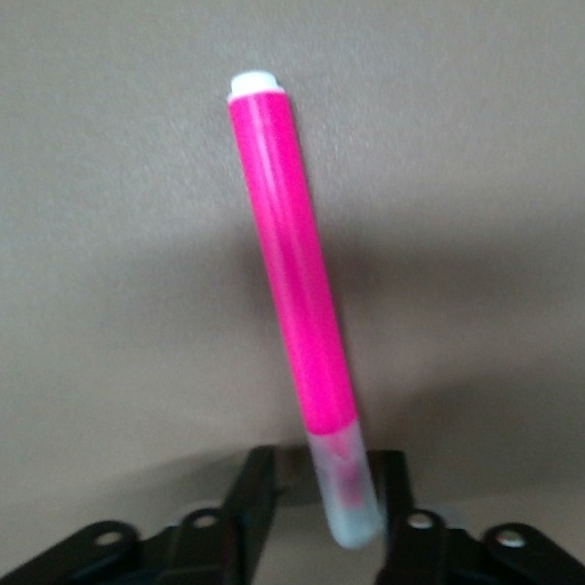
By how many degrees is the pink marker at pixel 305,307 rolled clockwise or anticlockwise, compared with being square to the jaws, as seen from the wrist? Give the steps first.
Ends: lower 359,546; upper 253,71
Axis, upper to lower (right, down, forward): [0.22, 0.96, 0.15]
Fingers: [0.13, -0.10, 0.99]
Result: anticlockwise by 10 degrees

